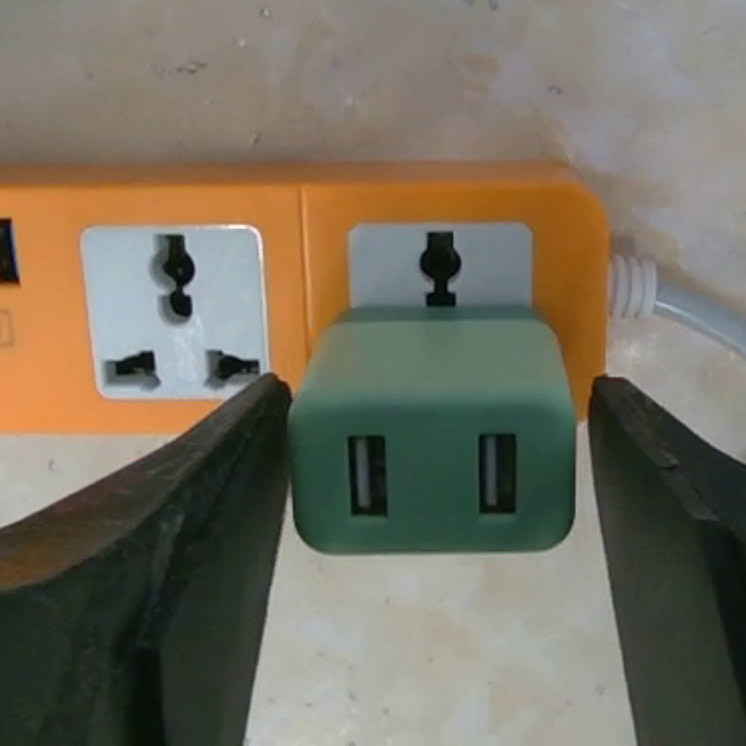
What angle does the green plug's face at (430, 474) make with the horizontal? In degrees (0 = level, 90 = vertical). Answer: 1 deg
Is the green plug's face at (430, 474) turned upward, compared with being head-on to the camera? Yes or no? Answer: no
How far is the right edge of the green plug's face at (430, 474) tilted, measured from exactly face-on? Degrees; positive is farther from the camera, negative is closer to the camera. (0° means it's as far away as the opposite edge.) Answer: -2
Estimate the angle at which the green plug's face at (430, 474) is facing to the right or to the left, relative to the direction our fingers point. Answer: 0 deg
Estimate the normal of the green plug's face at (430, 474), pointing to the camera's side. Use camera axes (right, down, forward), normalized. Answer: x=-0.10, y=0.31, z=-0.95
